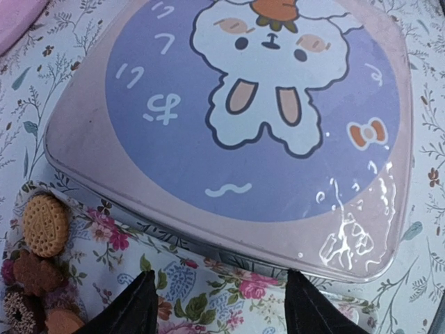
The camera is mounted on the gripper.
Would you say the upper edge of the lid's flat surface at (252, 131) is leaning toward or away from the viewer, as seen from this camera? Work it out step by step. Normal (right, down, forward): x=0.03, y=-0.22, z=-0.98
Result: away
